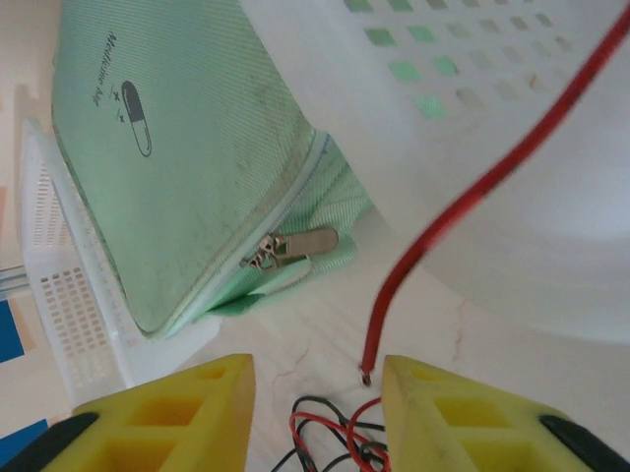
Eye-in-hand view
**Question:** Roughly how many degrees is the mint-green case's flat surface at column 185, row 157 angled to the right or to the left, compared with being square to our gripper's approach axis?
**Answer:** 45° left.

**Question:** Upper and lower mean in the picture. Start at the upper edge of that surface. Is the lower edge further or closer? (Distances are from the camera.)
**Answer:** Further.

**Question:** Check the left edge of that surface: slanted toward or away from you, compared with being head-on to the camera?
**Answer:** Away.

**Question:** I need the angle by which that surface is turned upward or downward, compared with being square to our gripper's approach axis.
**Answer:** 8° up.

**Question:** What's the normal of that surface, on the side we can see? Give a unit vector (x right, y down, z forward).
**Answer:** (-0.71, 0.23, -0.67)

